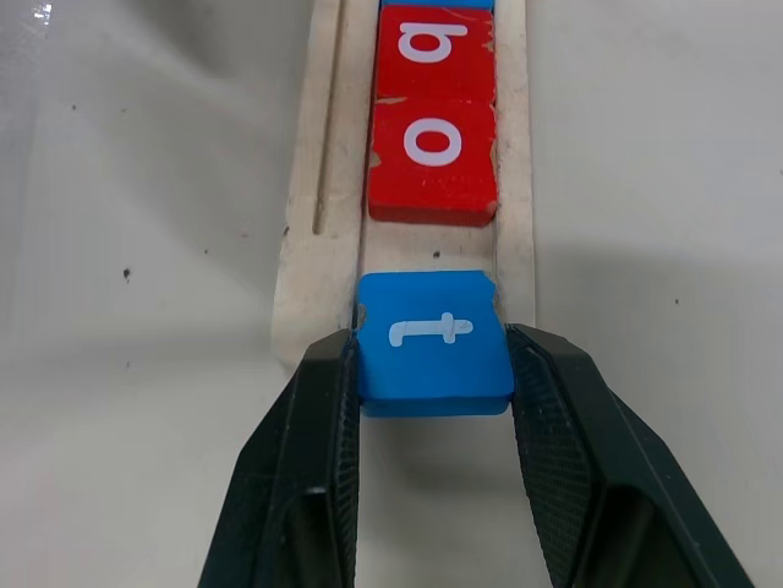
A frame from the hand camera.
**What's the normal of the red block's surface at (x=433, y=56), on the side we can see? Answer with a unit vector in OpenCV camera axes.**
(0.04, -0.32, -0.95)

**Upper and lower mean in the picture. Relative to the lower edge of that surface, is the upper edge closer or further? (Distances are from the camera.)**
further

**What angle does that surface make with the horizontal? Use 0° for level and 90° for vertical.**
4 deg

